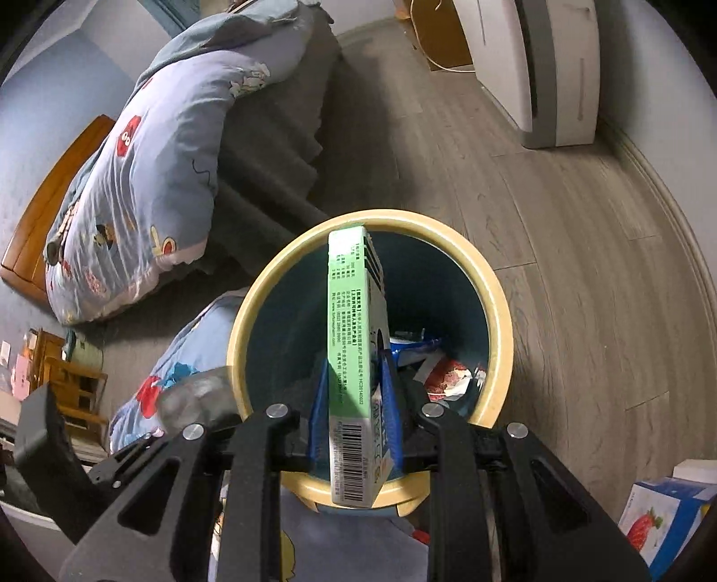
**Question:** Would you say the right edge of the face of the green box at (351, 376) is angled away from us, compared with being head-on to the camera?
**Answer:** no

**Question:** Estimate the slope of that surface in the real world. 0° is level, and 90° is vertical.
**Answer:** 13 degrees

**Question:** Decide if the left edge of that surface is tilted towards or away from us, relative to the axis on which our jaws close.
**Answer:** away

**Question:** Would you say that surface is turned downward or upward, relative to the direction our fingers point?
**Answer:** up

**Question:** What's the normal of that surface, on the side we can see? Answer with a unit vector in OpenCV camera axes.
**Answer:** x=-0.26, y=-0.26, z=-0.93

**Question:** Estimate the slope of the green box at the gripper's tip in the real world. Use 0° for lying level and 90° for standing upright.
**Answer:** 10 degrees

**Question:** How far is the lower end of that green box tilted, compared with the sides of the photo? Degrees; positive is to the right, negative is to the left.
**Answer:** 1

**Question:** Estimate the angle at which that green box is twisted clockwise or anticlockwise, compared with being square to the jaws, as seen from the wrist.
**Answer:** anticlockwise by 1 degree

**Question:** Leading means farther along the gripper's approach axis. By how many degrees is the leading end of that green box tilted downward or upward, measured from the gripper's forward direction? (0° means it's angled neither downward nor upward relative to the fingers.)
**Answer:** up by 59 degrees

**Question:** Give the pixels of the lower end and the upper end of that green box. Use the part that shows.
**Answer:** (359, 509) and (353, 226)

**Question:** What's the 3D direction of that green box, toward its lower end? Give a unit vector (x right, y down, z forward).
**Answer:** x=0.02, y=0.96, z=-0.28

